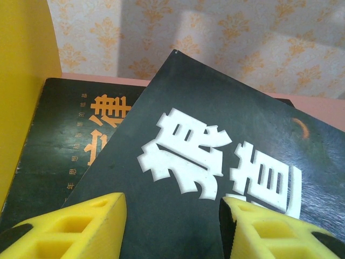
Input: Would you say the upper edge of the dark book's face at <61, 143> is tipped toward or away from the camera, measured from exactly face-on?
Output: Away
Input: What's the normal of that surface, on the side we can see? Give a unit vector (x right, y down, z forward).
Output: [0.21, -0.57, -0.80]
